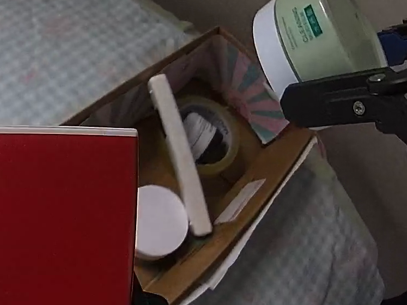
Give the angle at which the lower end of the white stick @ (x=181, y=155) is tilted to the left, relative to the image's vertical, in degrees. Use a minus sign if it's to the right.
-16
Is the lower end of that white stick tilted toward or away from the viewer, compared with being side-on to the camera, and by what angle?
toward the viewer by 1°
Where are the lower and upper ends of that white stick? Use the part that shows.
(x=202, y=237) and (x=155, y=75)
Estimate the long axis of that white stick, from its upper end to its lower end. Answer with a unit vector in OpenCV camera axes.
[0.28, 0.96, 0.00]
